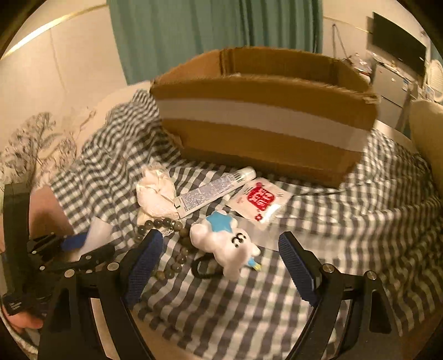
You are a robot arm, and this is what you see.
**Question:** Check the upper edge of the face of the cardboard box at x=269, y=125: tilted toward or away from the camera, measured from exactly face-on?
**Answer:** toward

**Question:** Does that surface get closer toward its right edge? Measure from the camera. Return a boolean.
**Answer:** true

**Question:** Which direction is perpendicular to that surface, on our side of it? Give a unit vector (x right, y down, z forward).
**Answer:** (-0.34, 0.76, -0.56)

